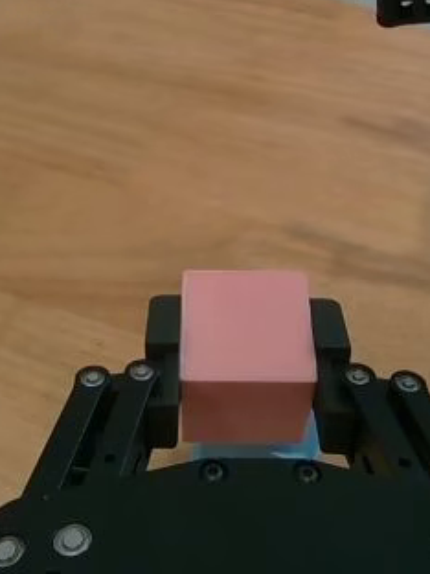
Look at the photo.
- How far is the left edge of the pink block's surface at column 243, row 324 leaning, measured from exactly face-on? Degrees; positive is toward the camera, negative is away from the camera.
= 4
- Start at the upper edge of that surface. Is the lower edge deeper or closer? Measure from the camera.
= closer
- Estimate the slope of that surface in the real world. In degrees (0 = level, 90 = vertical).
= 1°
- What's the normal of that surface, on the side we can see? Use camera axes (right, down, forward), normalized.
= x=0.03, y=-0.65, z=-0.76
